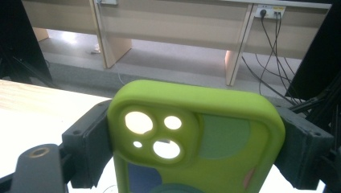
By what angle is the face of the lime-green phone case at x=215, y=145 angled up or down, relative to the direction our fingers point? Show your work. Normal (right, down, forward): (-0.10, 0.37, -0.92)
Fingers: (0.00, -0.31, 0.95)
Result: 4° down.
